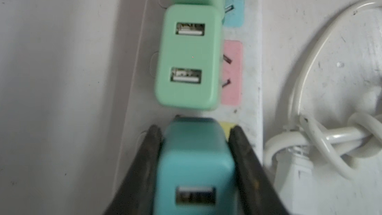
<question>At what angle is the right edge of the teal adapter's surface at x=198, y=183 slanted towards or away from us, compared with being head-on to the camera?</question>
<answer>0 deg</answer>
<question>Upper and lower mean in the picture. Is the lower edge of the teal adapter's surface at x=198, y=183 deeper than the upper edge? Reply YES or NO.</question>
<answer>YES</answer>
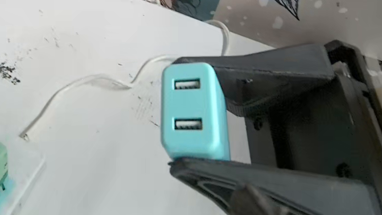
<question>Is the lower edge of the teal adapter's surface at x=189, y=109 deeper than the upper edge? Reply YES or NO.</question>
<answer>NO</answer>
